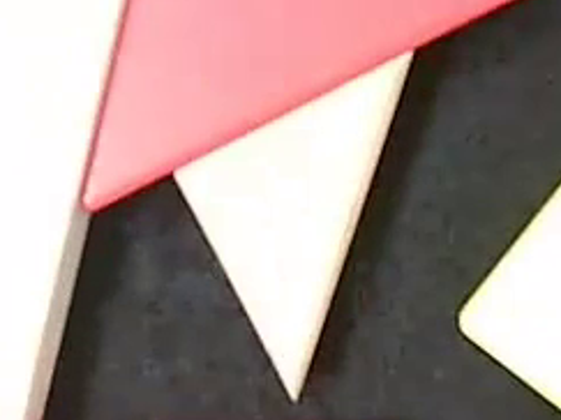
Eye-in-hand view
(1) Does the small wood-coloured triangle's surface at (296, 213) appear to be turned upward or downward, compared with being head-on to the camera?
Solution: Down.
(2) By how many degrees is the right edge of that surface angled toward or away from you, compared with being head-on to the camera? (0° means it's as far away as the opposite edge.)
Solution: 10 degrees toward.
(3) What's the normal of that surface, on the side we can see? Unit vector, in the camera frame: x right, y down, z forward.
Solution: x=-0.18, y=0.14, z=-0.97
